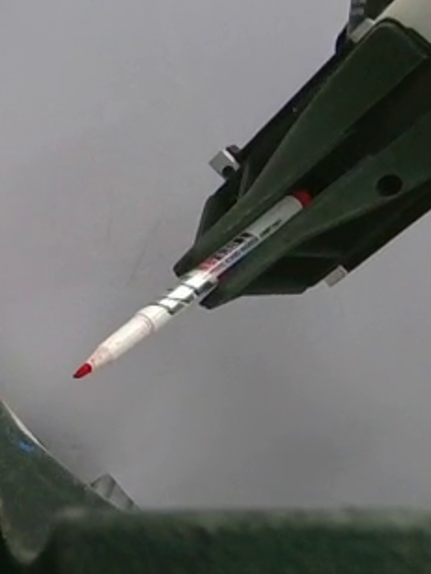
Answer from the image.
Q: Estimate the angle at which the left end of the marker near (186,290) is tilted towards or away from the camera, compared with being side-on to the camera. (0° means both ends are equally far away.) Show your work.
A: Ends: left (75,379); right (306,193)
Axis, right to left (right, down, forward): [-0.62, 0.54, -0.57]
Result: towards by 34°
